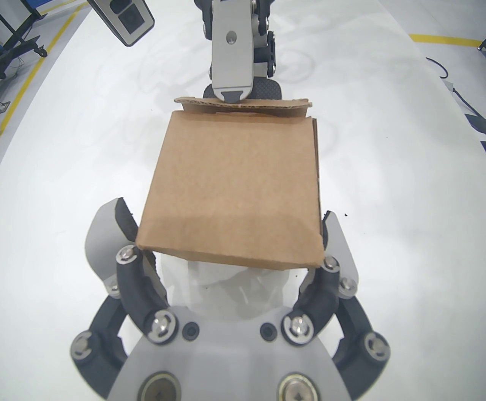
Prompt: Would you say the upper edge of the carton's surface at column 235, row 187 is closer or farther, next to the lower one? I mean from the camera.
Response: farther

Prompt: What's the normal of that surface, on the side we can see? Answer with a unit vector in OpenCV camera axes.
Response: (0.02, -0.41, -0.91)

